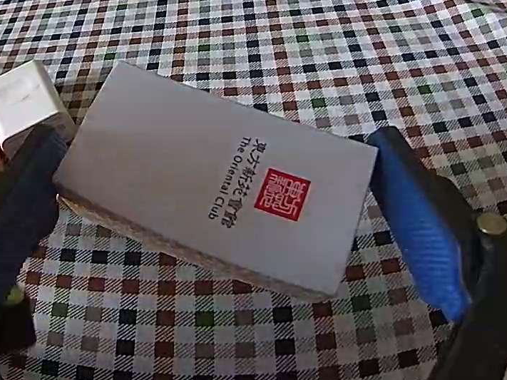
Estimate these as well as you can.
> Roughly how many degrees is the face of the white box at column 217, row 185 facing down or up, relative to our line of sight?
17° up.
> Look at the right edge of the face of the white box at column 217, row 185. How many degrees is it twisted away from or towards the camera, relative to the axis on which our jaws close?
2° towards.
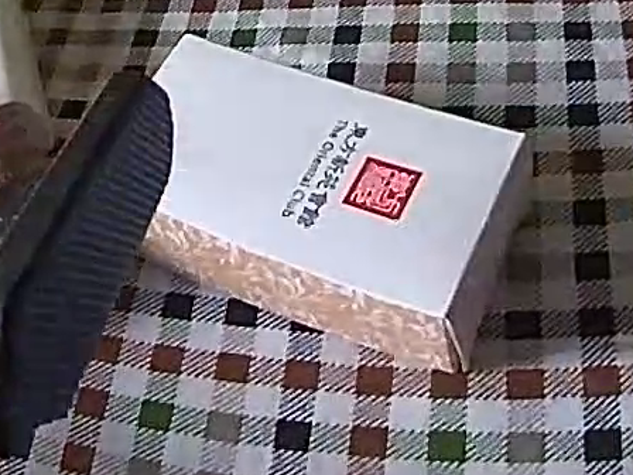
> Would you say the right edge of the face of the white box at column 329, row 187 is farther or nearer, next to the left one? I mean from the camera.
Nearer.
